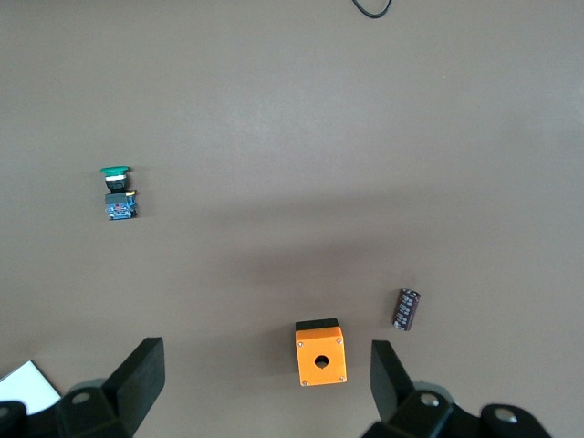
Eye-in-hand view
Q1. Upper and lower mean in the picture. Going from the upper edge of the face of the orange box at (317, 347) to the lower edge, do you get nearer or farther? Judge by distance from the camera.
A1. Farther.

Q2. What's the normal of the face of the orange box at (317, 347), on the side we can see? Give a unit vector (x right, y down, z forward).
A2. (0.01, 0.16, -0.99)

